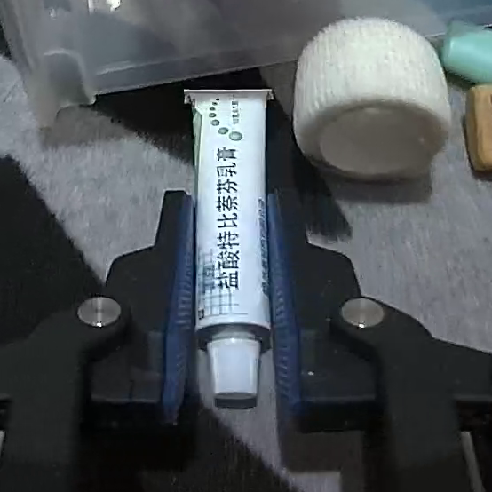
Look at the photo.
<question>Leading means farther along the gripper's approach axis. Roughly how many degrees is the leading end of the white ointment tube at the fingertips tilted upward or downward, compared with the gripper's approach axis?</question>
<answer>upward by 37 degrees</answer>
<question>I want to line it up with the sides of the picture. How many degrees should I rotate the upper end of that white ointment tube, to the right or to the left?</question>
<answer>0 degrees</answer>
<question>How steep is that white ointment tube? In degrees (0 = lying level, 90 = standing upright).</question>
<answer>7 degrees</answer>
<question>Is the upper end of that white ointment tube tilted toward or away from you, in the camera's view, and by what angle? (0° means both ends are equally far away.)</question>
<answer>away from me by 21 degrees</answer>
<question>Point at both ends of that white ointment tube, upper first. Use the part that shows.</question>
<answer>(232, 90) and (233, 402)</answer>
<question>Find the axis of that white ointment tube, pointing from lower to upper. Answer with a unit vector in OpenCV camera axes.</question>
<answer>[-0.02, -0.94, 0.33]</answer>
